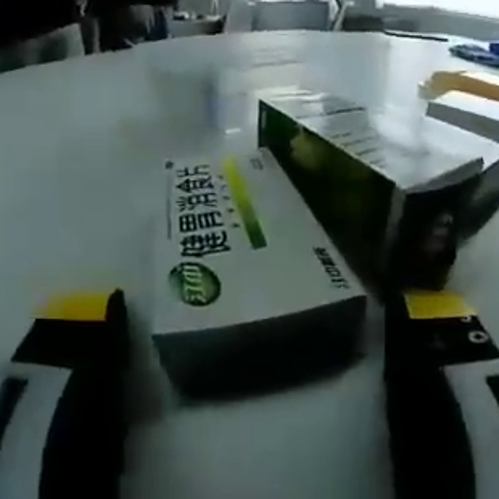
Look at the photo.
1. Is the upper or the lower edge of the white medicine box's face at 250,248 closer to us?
Lower.
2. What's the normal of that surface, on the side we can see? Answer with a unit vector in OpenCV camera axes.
x=-0.05, y=-0.76, z=-0.65
